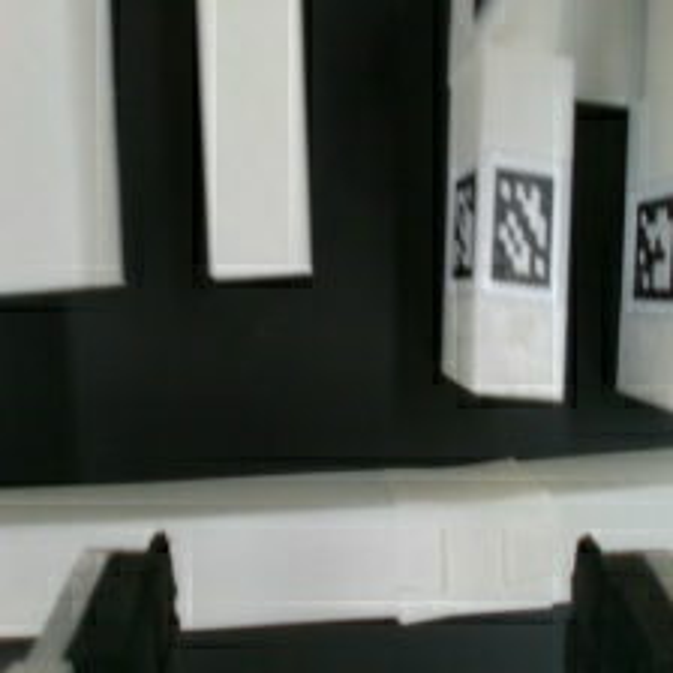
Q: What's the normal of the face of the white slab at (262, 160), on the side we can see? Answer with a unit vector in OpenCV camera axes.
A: x=0.05, y=0.07, z=-1.00
